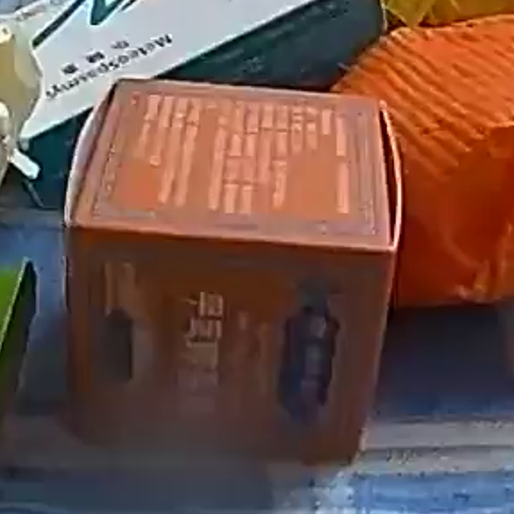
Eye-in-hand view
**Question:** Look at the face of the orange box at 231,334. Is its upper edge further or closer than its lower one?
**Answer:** Closer.

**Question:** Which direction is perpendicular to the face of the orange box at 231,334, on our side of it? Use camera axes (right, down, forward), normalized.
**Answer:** x=0.01, y=0.58, z=-0.82

